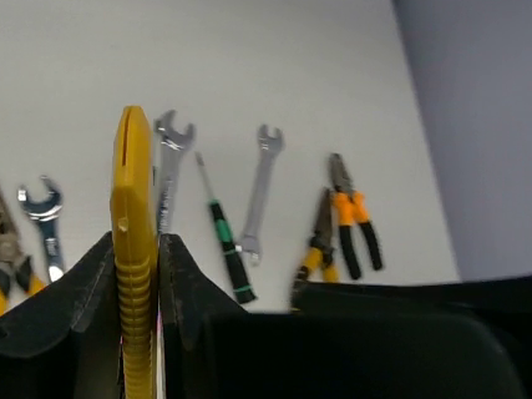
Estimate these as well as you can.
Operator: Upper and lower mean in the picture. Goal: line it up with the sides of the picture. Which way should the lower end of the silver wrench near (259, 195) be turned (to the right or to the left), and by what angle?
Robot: turn it right by 13 degrees
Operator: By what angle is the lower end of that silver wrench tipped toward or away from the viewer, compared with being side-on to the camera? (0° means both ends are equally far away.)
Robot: toward by 28 degrees
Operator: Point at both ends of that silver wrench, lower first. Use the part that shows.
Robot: (244, 262) and (274, 126)
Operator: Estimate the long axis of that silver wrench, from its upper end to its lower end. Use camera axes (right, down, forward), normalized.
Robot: x=-0.19, y=0.87, z=-0.45
